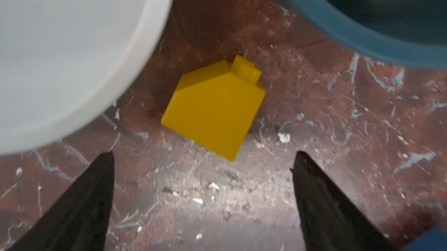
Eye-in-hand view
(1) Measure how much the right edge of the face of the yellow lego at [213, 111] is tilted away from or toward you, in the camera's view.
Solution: Away by 3°
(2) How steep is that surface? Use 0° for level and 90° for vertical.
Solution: 2°
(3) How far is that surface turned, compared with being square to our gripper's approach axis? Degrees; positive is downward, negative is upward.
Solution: -25
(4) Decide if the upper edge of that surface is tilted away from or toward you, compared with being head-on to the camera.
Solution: Toward
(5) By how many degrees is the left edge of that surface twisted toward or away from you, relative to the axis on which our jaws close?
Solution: 0°
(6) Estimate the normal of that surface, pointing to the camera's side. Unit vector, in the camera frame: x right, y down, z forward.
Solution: x=0.09, y=0.37, z=-0.93
